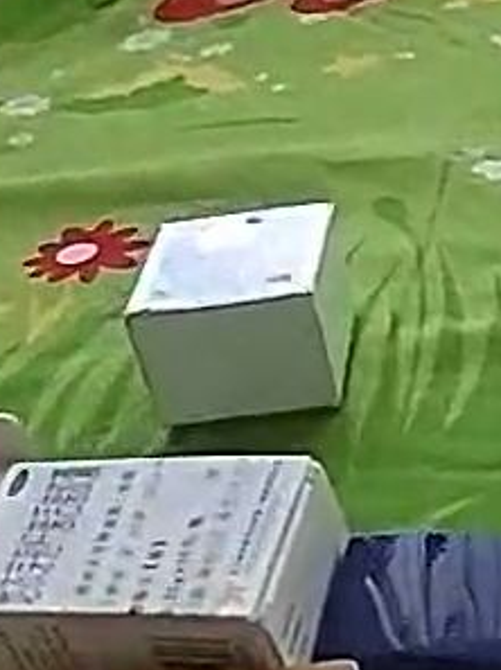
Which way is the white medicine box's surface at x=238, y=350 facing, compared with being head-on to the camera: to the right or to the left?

To the left

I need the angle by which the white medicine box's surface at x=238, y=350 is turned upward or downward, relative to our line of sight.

Downward by 35°

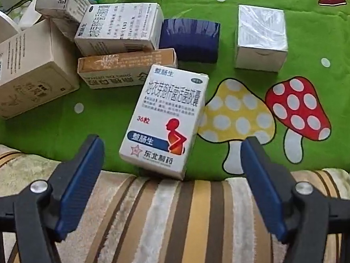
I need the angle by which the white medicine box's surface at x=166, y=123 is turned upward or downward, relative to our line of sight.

Upward by 17°

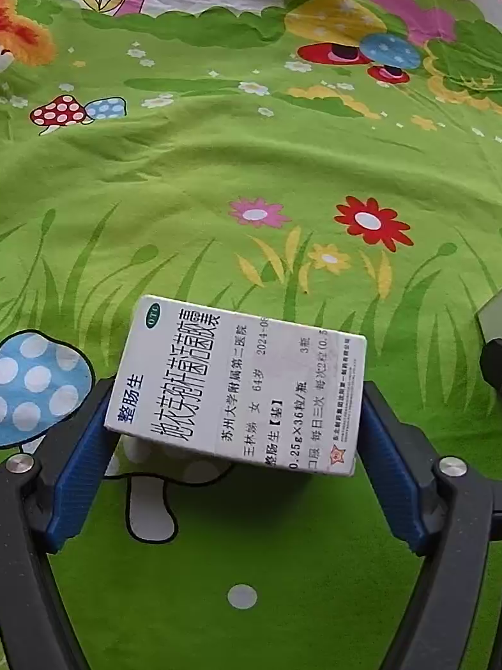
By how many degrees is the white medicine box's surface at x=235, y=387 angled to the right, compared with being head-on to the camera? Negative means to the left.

3

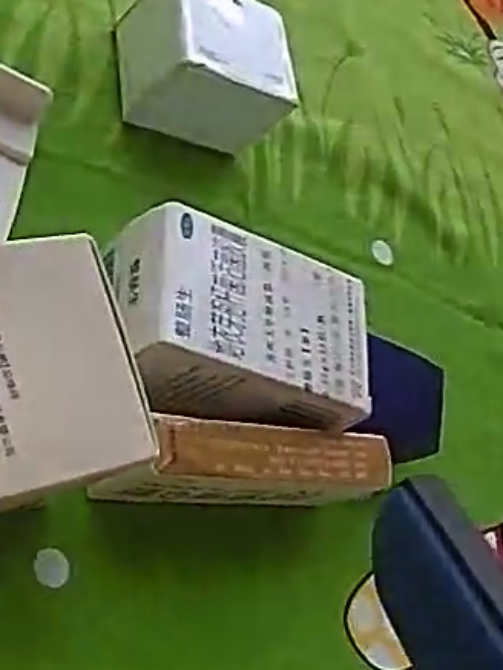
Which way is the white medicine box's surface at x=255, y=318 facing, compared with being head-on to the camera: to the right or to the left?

To the right

